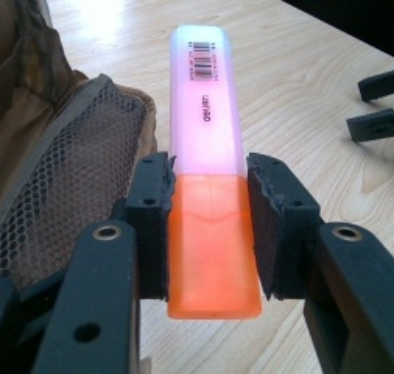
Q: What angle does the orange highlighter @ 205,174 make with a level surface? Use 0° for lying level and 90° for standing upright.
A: 14 deg
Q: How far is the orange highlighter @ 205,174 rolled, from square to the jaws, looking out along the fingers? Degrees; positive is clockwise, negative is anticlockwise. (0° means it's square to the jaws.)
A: -5
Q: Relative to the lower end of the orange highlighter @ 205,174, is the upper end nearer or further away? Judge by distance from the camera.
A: further away
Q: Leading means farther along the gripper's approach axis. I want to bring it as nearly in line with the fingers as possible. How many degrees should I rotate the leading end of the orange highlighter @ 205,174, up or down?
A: turn it down by 47 deg
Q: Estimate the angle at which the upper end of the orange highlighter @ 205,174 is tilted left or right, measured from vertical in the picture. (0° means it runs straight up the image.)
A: left by 6 deg
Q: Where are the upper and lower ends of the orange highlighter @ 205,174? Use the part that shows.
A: 190,24 and 220,319
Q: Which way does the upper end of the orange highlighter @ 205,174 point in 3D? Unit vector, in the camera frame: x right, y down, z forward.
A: x=-0.08, y=-0.90, z=0.43
